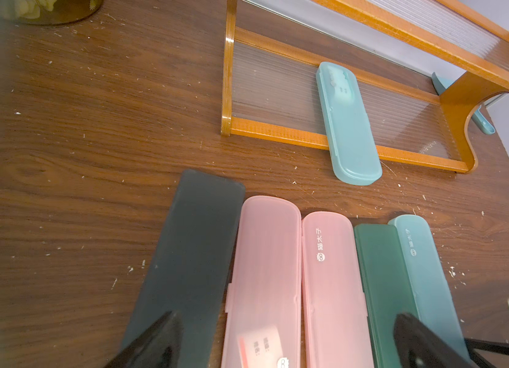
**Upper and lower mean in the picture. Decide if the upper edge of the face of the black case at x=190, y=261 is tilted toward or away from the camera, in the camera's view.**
Away.

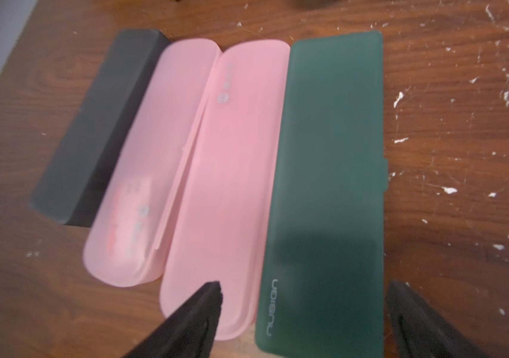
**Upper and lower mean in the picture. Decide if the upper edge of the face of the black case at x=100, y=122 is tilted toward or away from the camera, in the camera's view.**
Away.

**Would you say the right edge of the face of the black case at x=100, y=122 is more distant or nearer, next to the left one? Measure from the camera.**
Nearer.

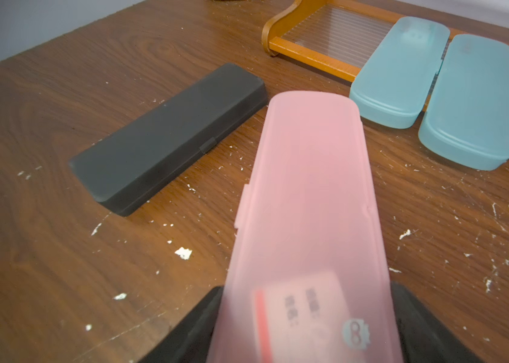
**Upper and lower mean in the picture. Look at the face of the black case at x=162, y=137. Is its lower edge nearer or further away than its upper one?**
Nearer.

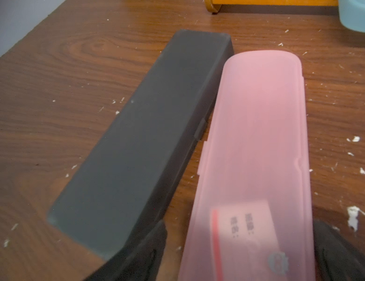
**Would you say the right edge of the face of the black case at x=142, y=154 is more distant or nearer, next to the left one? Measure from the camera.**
Nearer.

